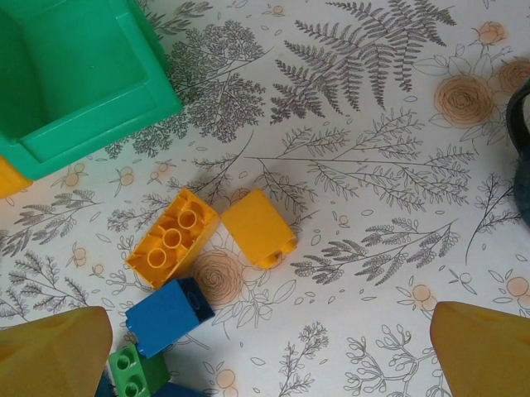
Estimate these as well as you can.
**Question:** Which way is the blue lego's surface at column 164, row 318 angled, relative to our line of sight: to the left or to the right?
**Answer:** to the left

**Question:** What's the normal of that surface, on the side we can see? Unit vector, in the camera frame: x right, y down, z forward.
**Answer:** (-0.14, -0.18, -0.97)

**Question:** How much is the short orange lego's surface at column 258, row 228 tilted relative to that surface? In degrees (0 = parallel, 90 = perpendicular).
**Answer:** 1°

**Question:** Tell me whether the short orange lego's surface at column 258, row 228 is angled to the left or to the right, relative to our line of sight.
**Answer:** to the left

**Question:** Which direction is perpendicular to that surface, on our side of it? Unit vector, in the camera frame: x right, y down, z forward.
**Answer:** (-0.15, -0.20, -0.97)

